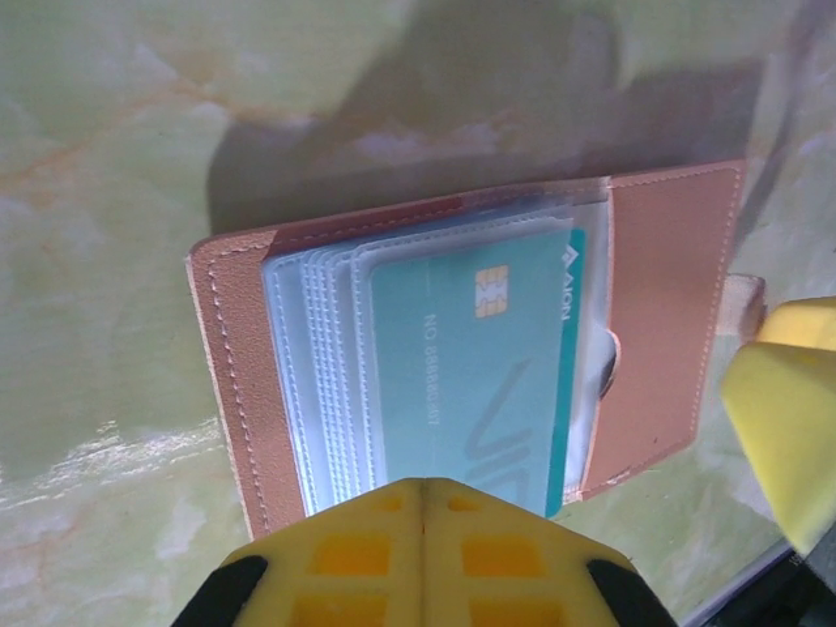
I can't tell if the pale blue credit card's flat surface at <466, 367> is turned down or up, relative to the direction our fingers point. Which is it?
Up.
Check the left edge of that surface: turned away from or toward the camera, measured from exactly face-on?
Toward.
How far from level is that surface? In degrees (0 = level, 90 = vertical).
1 degree.
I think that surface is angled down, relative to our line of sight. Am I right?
Yes.
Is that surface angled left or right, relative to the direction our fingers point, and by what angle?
Right by 31 degrees.
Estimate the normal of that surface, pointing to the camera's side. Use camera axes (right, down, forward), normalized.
[0.49, 0.31, -0.82]
